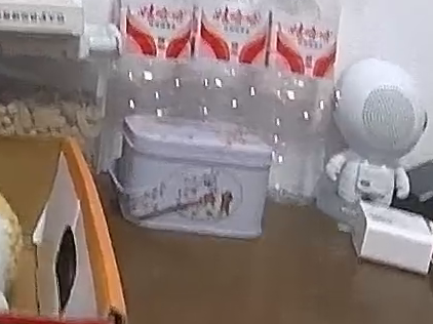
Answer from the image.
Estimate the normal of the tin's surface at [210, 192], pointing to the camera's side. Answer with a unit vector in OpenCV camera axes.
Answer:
[0.28, 0.22, -0.93]
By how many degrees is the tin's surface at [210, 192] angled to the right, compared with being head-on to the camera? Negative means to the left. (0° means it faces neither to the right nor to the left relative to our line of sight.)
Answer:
16
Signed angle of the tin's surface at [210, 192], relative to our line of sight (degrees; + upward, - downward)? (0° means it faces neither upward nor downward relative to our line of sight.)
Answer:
-16
